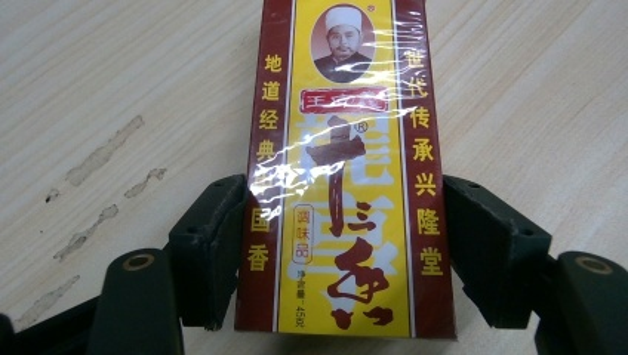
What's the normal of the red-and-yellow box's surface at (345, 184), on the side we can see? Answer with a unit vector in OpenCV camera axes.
(-0.05, -0.30, -0.95)

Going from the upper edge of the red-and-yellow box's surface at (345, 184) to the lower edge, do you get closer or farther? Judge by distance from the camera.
Closer

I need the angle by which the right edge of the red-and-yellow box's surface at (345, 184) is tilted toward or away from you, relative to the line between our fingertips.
Toward by 3°

